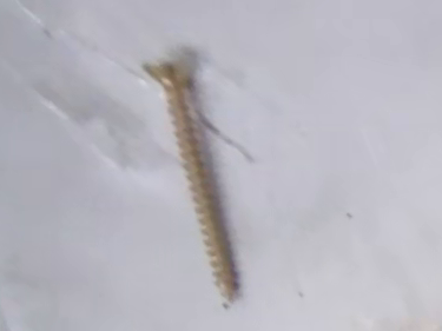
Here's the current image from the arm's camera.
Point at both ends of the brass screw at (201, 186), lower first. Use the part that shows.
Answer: (231, 302) and (169, 57)
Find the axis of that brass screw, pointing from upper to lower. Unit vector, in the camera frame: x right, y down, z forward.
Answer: (0.07, 0.90, -0.44)
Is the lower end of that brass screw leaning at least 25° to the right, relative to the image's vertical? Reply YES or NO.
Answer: NO
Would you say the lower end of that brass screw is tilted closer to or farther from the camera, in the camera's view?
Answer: closer to the camera
